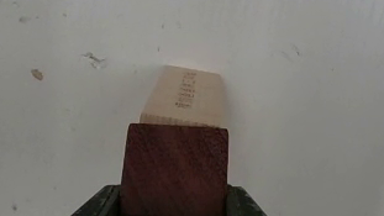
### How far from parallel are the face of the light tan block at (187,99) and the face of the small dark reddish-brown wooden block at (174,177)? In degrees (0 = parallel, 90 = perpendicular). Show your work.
Normal (right, down, forward): x=0.13, y=-0.95, z=-0.27
Other normal: x=0.03, y=-0.40, z=-0.91
Result: 50 degrees

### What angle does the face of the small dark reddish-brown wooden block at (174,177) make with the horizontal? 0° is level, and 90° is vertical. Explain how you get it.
Normal (right, down, forward): x=0.03, y=-0.40, z=-0.91
Up: x=-0.04, y=0.28, z=-0.96
Result: 40 degrees

